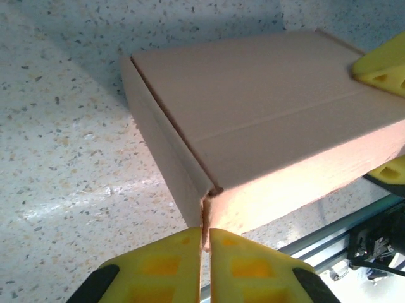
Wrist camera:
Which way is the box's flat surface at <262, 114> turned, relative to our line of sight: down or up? Up.
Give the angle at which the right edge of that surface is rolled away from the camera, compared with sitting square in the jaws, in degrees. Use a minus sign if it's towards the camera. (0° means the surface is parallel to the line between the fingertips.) 5
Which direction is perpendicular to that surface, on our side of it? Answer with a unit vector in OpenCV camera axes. x=0.07, y=-0.70, z=-0.71
